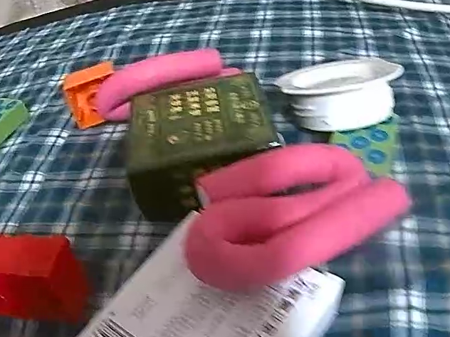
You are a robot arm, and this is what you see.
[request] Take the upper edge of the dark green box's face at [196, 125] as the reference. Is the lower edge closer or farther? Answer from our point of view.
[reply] Closer.
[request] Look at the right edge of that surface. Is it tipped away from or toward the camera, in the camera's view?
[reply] Toward the camera.
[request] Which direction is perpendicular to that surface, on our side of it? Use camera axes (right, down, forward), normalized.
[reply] x=-0.13, y=-0.75, z=-0.65
